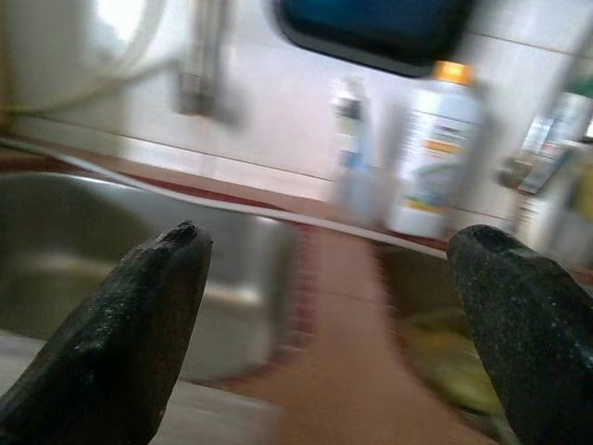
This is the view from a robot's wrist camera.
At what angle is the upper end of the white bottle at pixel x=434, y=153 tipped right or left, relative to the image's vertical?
14° right
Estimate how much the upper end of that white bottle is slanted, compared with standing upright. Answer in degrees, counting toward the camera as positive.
-4
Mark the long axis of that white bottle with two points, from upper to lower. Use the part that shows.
x=456, y=62 and x=414, y=236
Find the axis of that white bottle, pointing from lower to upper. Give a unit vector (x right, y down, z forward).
[0.15, -0.95, -0.27]
